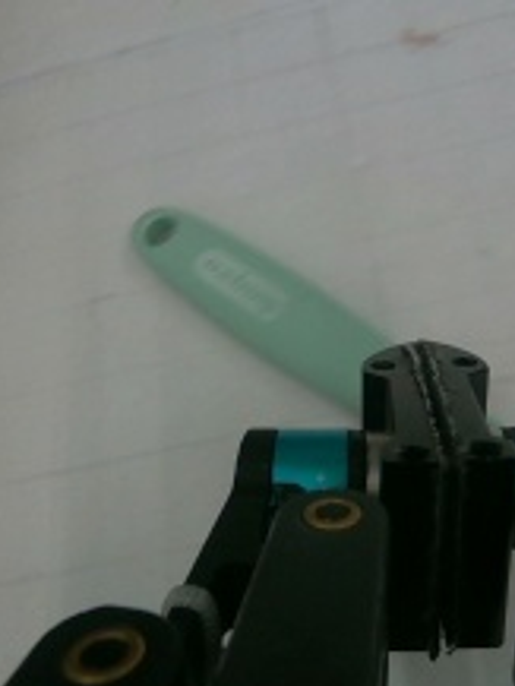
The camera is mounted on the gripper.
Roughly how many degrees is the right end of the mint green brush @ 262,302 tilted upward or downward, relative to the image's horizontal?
Down by 34°.
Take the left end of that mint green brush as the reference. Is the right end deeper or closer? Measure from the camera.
Closer.
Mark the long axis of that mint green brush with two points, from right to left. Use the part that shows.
377,381 and 139,218
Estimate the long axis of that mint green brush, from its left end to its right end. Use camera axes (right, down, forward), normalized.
(0.69, 0.50, -0.52)
